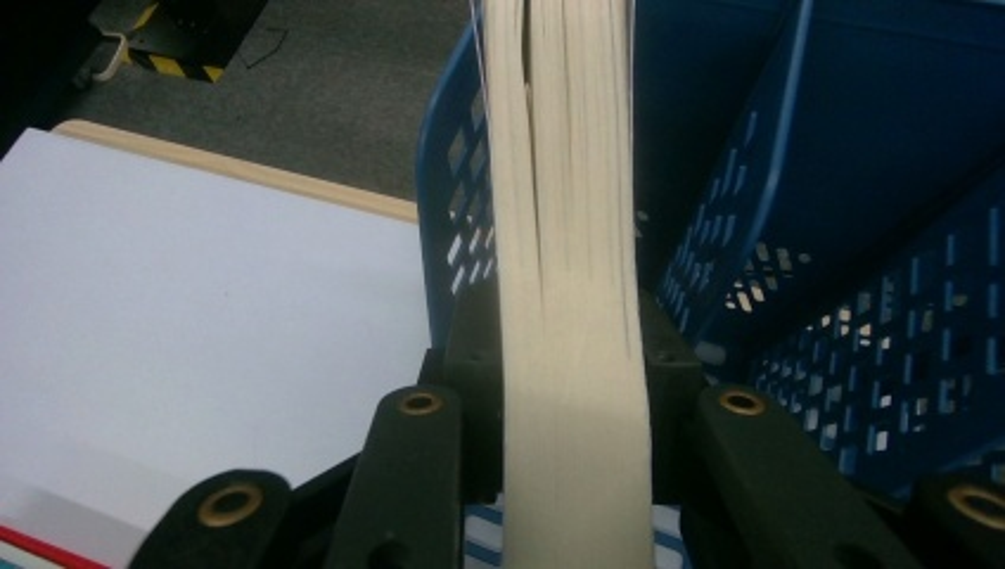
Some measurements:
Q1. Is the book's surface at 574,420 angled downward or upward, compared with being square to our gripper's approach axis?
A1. Up

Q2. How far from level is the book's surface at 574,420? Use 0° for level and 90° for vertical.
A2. 8°

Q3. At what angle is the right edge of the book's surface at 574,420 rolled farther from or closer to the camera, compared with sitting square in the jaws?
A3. Closer by 2°

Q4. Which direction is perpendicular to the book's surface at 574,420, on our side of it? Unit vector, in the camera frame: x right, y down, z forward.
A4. [-0.02, -0.24, -0.97]

